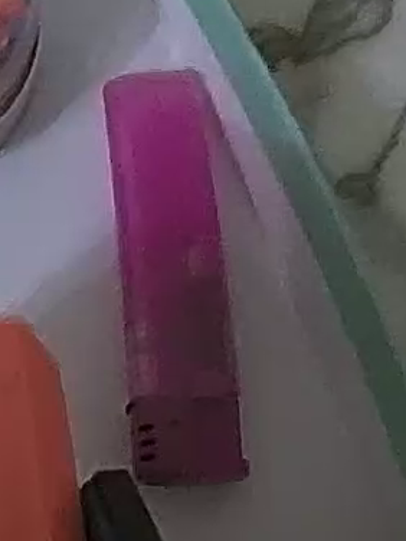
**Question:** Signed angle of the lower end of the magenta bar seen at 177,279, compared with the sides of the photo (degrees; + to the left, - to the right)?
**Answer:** -6

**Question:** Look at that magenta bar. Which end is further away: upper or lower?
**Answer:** The upper end

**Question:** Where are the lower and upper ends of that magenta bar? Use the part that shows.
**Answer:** 194,487 and 149,71

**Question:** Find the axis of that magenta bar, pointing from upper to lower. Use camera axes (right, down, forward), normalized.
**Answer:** (0.12, 0.93, -0.34)

